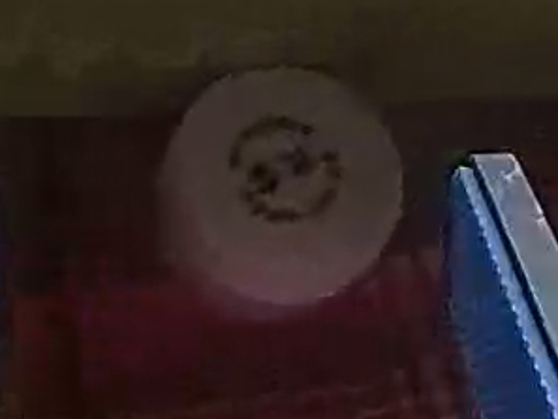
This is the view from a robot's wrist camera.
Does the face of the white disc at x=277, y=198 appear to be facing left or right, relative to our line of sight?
right
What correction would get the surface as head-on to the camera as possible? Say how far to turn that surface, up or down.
turn it down by 12°
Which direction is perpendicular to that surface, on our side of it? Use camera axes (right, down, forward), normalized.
(0.26, -0.20, -0.95)
